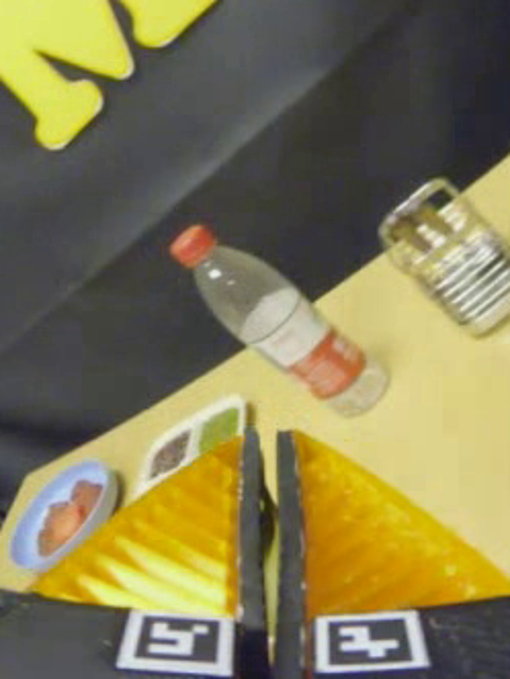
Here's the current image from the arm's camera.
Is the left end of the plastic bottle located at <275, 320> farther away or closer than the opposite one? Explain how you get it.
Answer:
Ends: left <177, 236>; right <377, 401>
Axis, right to left (right, down, forward): [-0.69, -0.65, -0.31]
Result: closer
